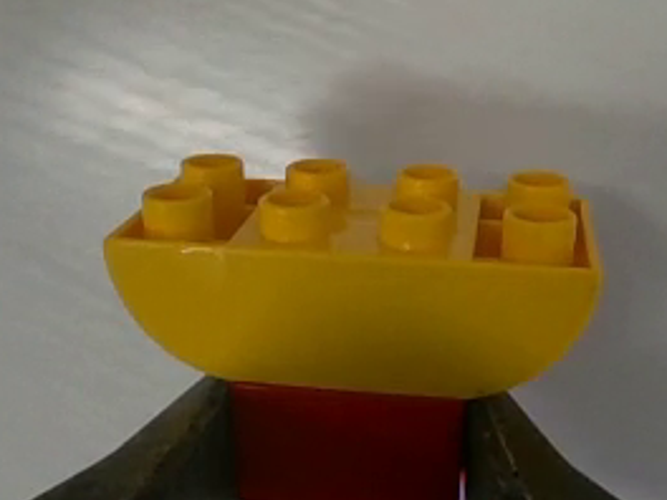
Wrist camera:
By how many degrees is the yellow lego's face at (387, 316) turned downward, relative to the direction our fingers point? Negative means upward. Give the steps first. Normal (right, down, forward): (-0.16, 0.47, -0.87)
Fingers: (0.04, -0.75, 0.66)
Result: -21
